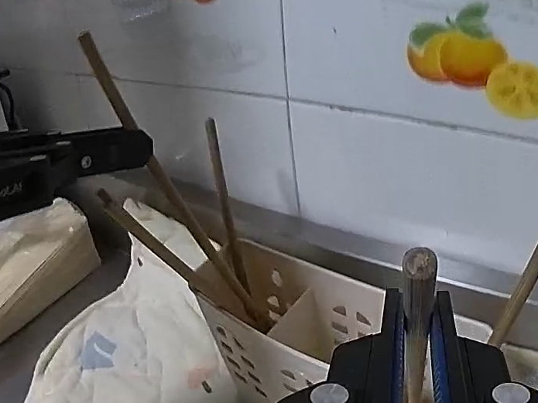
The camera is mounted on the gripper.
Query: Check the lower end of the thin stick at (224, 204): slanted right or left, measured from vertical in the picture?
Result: Right
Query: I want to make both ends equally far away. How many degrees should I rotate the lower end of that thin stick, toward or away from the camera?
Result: Turn it toward the camera by 1°
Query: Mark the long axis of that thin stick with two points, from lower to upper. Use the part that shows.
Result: (243, 291) and (209, 117)
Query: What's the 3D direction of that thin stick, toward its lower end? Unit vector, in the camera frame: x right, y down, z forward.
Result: x=0.19, y=0.98, z=0.03
